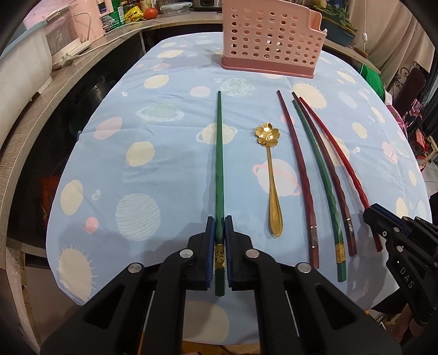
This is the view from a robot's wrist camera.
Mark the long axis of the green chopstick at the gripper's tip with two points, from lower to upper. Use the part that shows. x=220, y=296 and x=219, y=91
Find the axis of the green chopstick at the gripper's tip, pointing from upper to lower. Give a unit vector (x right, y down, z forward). [0.00, 0.85, -0.53]
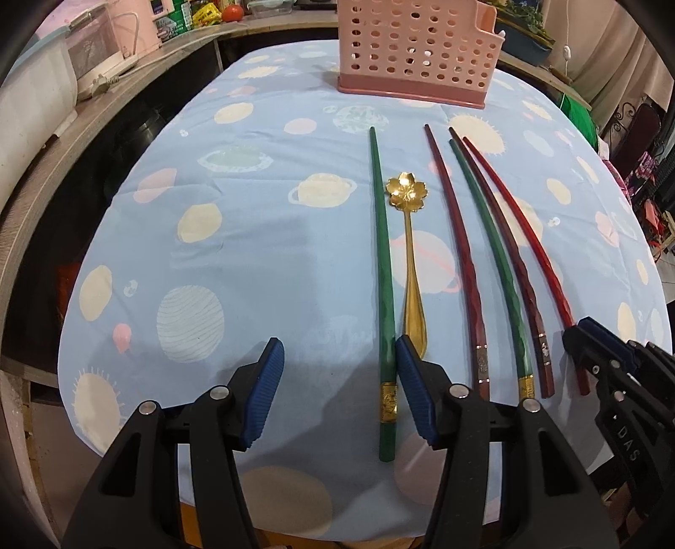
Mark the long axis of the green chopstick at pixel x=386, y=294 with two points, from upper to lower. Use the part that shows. x=371, y=127 and x=386, y=461
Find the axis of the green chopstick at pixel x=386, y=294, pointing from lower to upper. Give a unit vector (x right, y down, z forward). [0.03, -0.90, 0.44]
